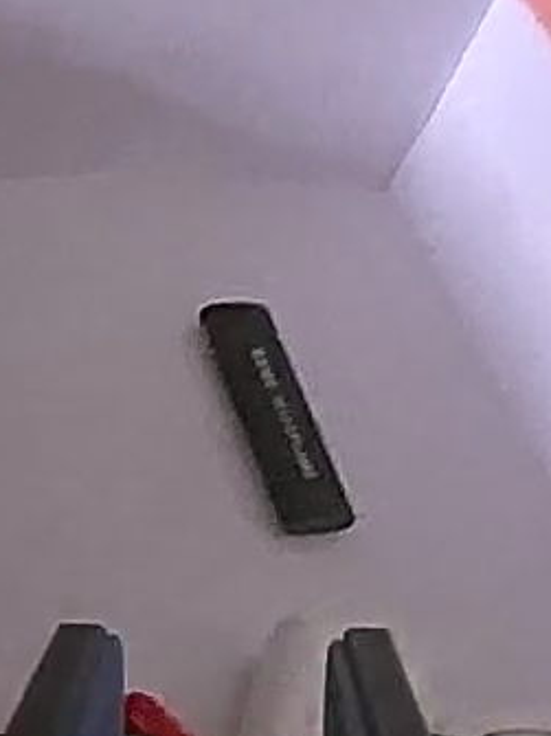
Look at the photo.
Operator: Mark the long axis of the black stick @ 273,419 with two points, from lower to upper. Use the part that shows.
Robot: 324,540 and 223,297
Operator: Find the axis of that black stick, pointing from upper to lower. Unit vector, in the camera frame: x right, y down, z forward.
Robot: [0.33, 0.79, -0.52]
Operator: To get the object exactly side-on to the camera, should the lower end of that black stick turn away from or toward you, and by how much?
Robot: Turn it 30° away from me
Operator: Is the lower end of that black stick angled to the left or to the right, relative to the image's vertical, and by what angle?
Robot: 23° right
